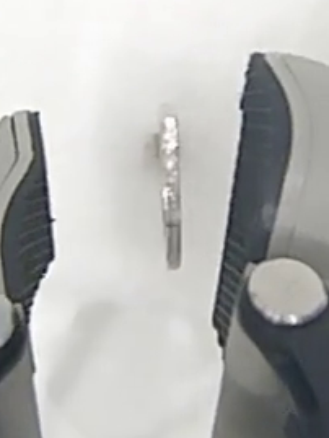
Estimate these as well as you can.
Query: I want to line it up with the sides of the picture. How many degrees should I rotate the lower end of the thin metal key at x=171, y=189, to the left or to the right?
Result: Turn it left by 3 degrees.
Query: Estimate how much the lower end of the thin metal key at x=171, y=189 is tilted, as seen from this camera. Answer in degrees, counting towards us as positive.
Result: -16
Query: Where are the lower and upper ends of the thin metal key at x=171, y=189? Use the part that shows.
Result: x=175, y=269 and x=166, y=110
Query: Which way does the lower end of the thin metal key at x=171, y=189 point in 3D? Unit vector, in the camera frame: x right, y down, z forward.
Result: (0.05, 0.95, 0.31)
